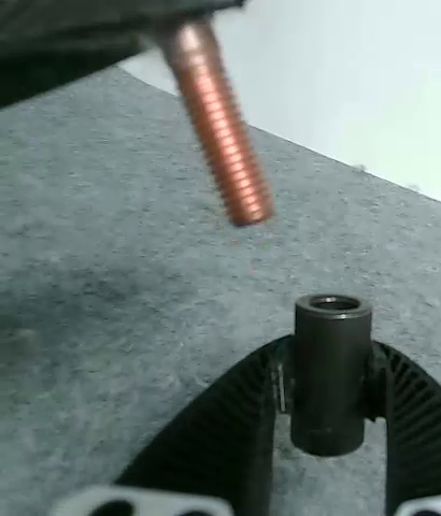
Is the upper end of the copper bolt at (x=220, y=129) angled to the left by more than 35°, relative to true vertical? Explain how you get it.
Ends: upper (x=180, y=23); lower (x=255, y=222)
Axis, lower to upper (right, down, forward): x=-0.36, y=-0.92, z=-0.15
Up: x=0.02, y=-0.81, z=-0.58
Result: no
